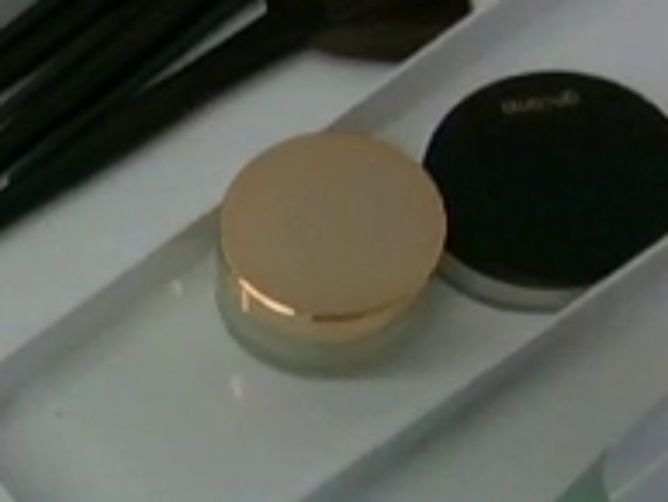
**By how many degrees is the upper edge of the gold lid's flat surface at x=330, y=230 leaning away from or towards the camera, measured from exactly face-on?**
away by 22°

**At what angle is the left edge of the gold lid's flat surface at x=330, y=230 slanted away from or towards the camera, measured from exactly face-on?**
towards by 5°

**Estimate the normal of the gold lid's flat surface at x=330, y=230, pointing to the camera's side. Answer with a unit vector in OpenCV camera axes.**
[0.08, -0.36, -0.93]

